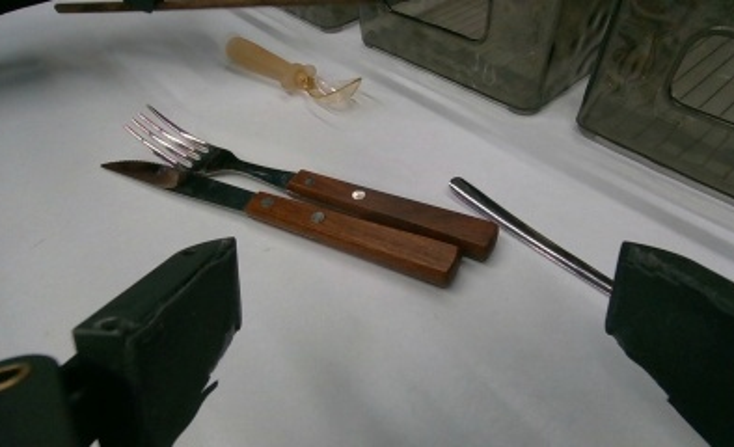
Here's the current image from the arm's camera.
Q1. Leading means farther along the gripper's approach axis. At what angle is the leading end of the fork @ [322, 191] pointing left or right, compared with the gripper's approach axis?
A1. 61 deg left

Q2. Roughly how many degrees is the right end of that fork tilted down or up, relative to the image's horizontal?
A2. 16 deg down

